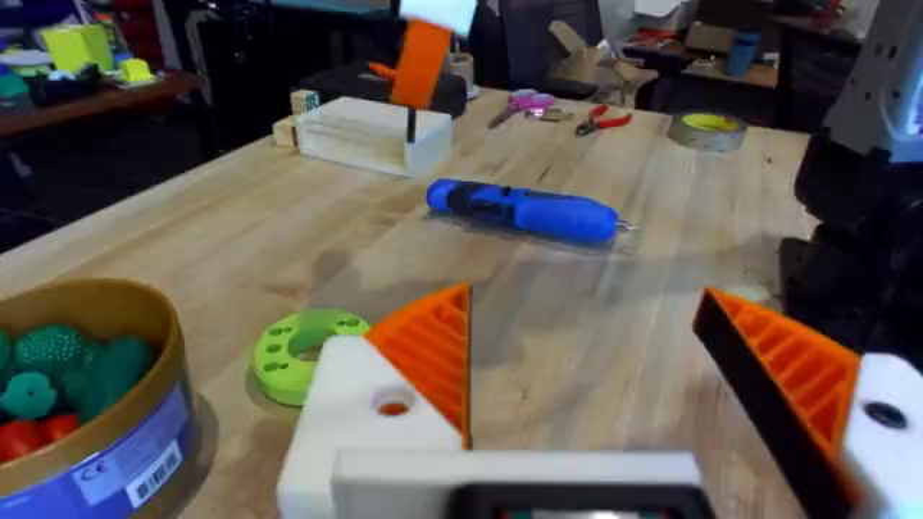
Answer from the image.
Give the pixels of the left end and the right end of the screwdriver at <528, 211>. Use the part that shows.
<427, 192> and <634, 230>
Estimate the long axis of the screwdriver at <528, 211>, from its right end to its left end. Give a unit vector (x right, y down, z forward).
[-0.91, -0.21, 0.36]
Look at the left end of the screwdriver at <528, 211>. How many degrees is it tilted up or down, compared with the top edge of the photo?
10° up
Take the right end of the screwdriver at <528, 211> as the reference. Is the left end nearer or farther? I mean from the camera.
farther
